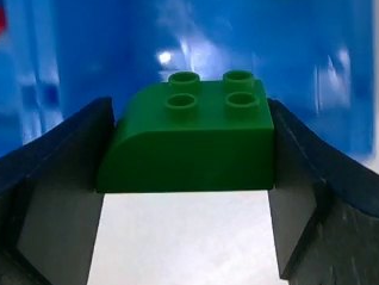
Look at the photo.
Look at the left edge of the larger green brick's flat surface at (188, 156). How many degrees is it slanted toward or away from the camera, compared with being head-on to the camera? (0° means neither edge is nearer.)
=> 4 degrees away
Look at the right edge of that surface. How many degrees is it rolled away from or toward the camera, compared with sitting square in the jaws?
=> 1 degree toward
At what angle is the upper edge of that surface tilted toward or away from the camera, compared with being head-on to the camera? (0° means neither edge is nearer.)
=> 25 degrees toward
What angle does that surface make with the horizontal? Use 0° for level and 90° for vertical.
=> 7 degrees
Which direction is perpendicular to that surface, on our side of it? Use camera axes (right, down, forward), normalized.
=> (-0.06, 0.40, -0.91)
